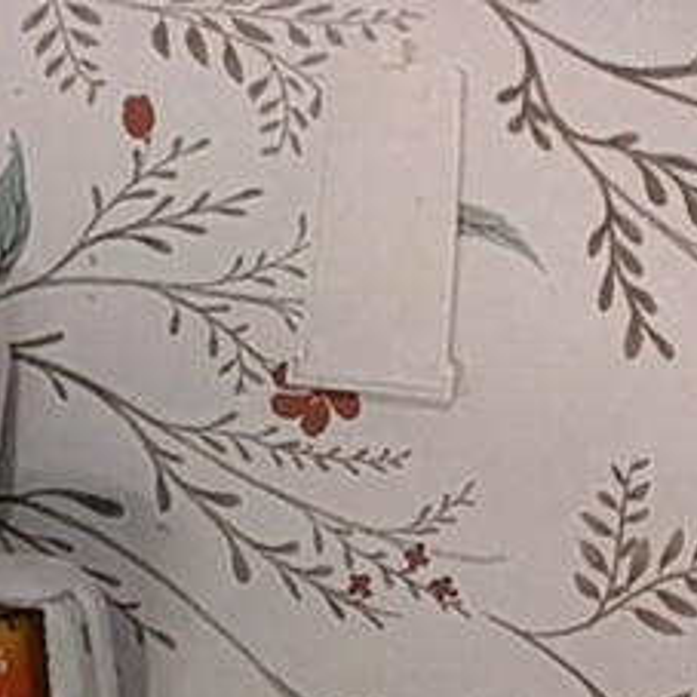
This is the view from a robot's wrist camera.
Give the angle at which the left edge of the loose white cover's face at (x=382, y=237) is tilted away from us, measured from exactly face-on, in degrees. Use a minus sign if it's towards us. 5
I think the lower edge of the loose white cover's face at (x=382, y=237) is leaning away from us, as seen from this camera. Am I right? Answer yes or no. No
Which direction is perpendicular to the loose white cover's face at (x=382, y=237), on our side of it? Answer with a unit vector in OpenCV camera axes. [-0.10, -0.28, -0.95]
